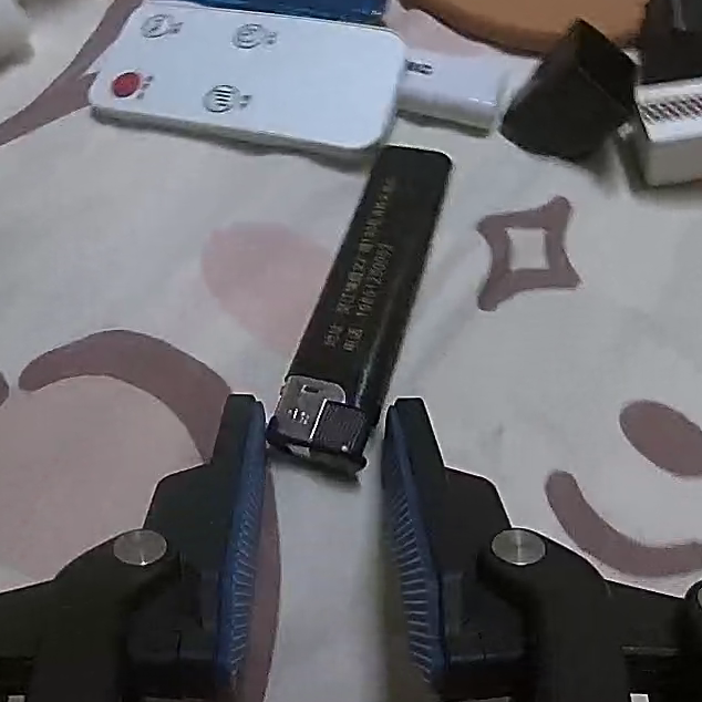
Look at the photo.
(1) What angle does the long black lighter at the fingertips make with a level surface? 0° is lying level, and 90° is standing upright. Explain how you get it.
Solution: Ends: upper (421, 146); lower (305, 460)
Axis, lower to upper (right, down, forward): x=0.31, y=-0.84, z=0.45
Up: x=0.02, y=-0.44, z=-0.90
Result: 1°
